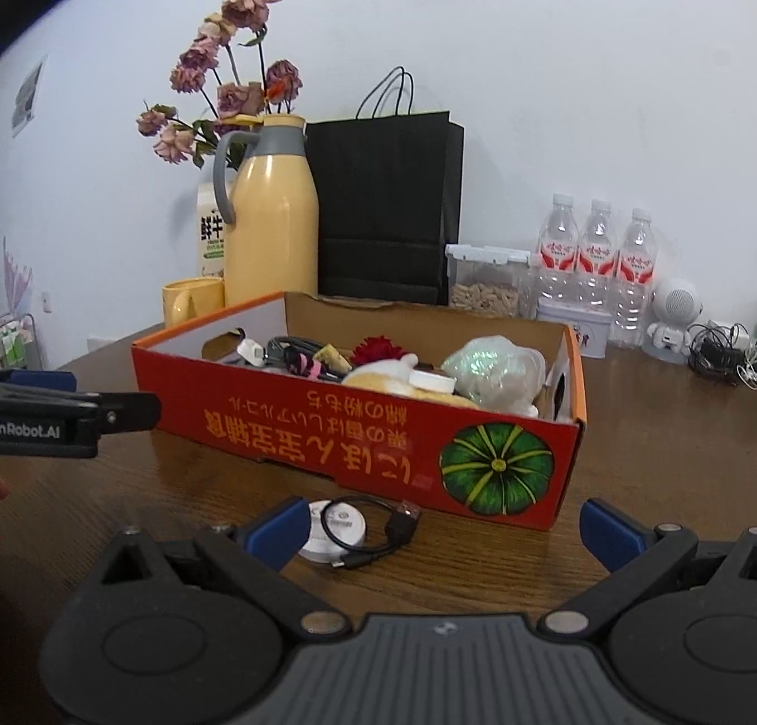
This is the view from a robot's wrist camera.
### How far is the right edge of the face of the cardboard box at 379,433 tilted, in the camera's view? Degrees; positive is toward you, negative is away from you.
26

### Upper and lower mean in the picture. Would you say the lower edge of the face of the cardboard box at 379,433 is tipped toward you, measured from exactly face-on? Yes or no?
No

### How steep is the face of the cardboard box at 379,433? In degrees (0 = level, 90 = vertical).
87 deg

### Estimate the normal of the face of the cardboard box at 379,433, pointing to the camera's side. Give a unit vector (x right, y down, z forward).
(-0.39, 0.35, -0.85)

